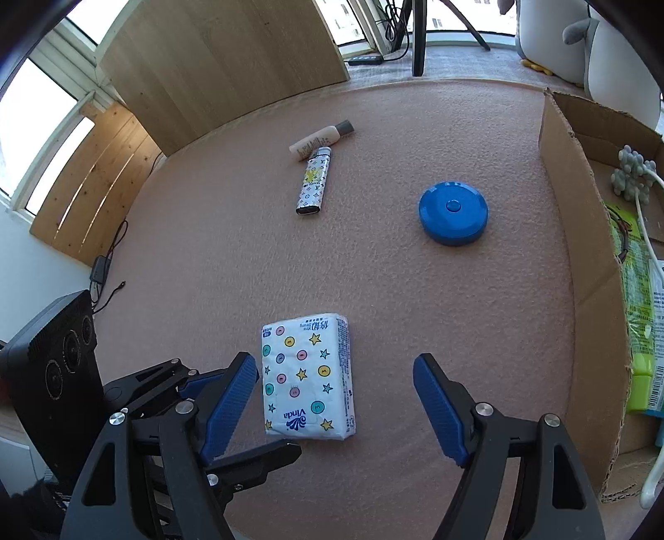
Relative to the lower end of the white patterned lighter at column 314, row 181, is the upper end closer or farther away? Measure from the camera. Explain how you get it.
Ends: upper column 323, row 145; lower column 306, row 216
Axis, lower to upper (right, down, forward): [0.13, -0.92, 0.38]
Result: Farther away.
